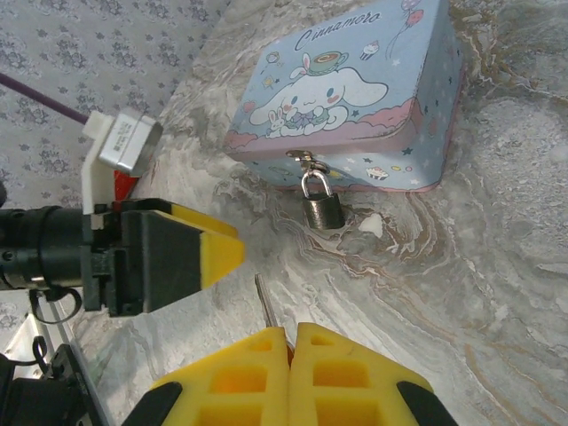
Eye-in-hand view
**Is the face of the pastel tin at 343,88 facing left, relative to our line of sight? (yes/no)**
yes

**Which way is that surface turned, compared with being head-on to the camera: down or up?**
up

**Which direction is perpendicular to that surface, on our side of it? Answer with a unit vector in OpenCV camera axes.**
x=-0.60, y=-0.41, z=-0.69

